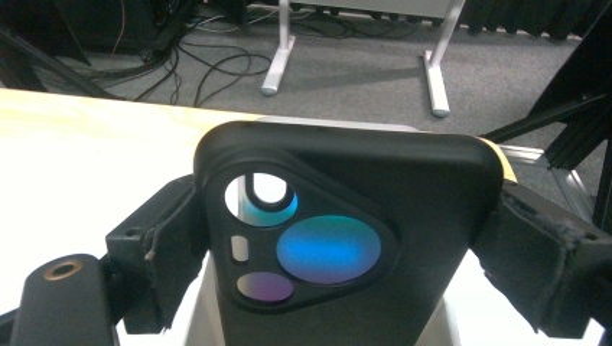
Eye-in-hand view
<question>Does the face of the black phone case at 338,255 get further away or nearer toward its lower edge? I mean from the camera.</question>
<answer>Further away.</answer>
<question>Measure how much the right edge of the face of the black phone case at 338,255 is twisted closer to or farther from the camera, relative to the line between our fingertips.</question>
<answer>0°.</answer>
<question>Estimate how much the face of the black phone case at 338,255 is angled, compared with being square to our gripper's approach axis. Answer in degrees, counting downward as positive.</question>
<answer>11</answer>
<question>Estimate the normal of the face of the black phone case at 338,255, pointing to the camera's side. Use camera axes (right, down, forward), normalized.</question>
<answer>x=0.01, y=0.47, z=-0.88</answer>
